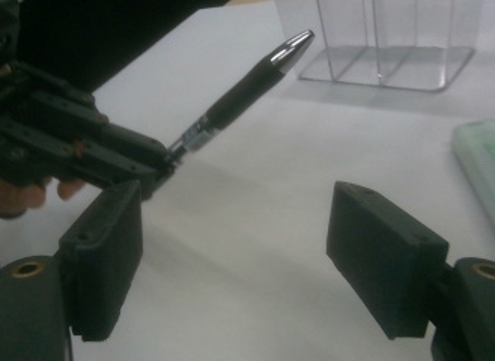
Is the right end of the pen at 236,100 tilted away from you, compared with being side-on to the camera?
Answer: nope
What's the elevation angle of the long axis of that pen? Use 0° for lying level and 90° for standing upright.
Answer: 25°
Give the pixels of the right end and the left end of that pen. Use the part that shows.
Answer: 313,33 and 168,160
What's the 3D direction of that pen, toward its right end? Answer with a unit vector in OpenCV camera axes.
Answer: x=0.73, y=-0.50, z=-0.46
